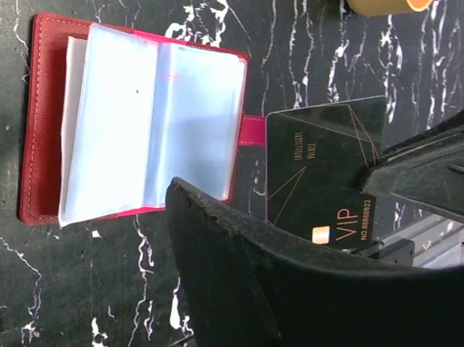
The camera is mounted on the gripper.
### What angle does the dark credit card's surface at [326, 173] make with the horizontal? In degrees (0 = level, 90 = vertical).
43 degrees.

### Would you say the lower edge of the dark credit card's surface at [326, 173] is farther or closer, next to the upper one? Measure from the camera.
Farther.

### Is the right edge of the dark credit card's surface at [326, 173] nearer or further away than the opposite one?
Further away.

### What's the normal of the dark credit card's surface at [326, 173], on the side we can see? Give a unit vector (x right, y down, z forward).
x=0.17, y=0.38, z=-0.91

